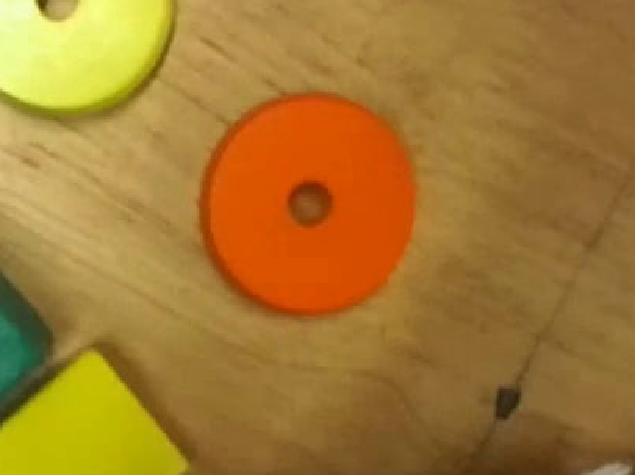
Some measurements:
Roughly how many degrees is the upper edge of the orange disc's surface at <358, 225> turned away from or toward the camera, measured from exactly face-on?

4 degrees toward

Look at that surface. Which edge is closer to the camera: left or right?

left

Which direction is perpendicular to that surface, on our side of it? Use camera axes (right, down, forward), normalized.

[0.17, 0.07, -0.98]

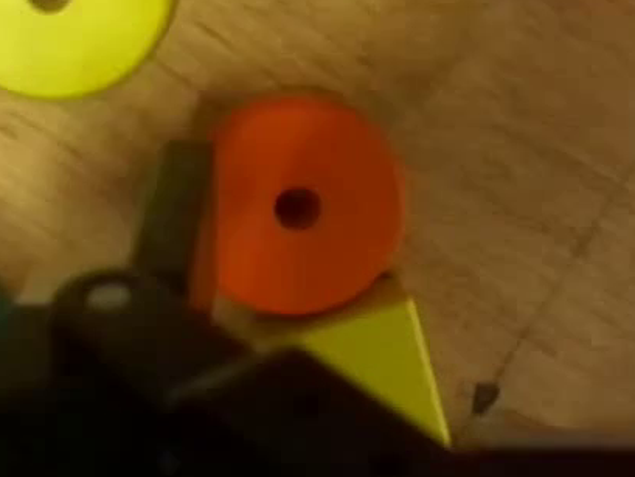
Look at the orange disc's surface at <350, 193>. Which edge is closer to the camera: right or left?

left

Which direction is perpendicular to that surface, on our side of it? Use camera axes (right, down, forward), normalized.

[0.14, 0.34, -0.93]

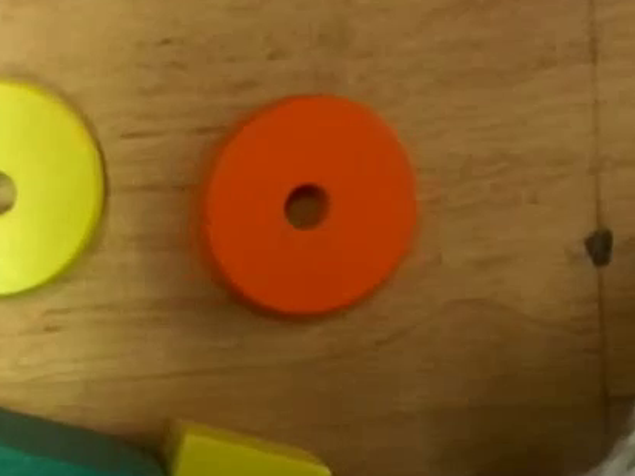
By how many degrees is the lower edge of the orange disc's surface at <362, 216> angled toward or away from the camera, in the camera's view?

3 degrees away

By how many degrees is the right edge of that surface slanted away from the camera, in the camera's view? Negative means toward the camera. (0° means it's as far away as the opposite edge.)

14

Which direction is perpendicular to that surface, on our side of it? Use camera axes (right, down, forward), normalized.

[0.21, 0.06, -0.98]

